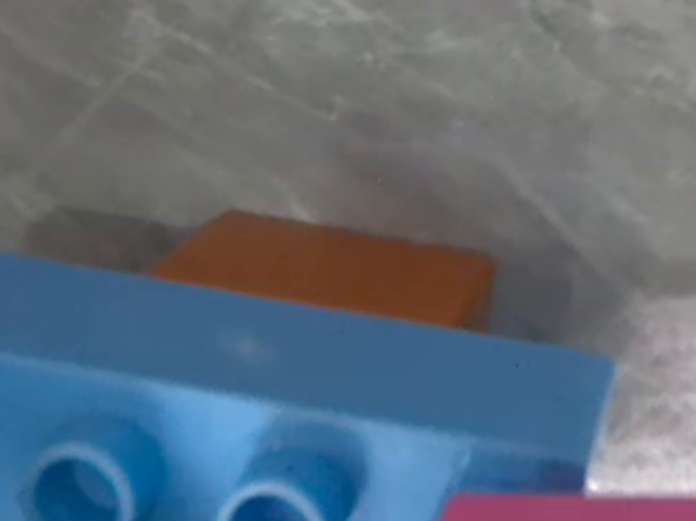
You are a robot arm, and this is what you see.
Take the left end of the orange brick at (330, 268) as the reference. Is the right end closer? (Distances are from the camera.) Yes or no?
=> yes
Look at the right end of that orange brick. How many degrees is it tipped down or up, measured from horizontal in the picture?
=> 10° down
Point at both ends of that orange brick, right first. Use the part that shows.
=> (491, 295) and (161, 239)
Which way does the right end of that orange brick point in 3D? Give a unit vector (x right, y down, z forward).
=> (0.94, 0.17, -0.31)
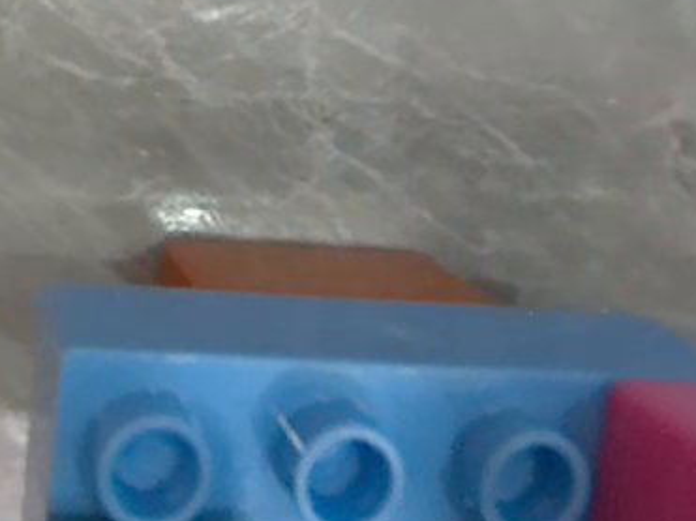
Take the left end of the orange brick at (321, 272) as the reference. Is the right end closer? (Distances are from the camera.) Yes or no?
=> no
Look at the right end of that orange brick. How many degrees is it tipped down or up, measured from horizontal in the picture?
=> 4° down
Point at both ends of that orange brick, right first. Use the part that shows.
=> (494, 285) and (155, 259)
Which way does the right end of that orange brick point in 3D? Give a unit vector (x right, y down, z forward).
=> (0.93, 0.06, 0.36)
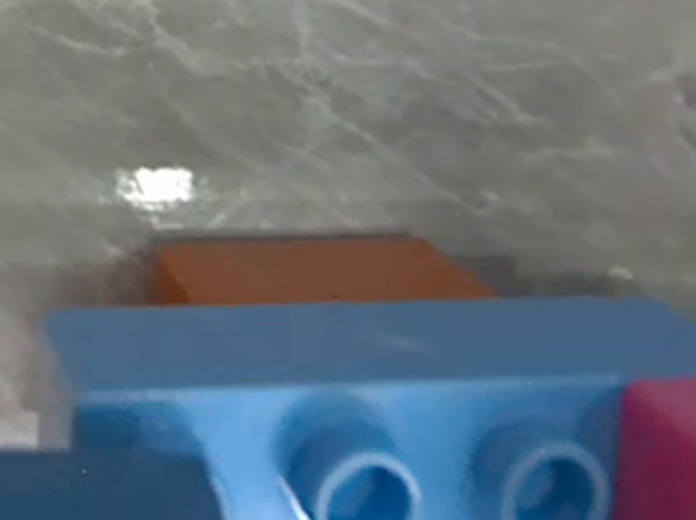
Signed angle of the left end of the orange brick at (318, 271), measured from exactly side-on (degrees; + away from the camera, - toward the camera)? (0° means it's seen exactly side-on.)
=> -14
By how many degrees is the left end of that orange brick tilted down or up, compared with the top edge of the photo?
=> 0°
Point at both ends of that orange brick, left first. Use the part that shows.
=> (154, 270) and (492, 271)
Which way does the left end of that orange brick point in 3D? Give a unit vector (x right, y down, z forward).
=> (-0.97, 0.02, -0.26)
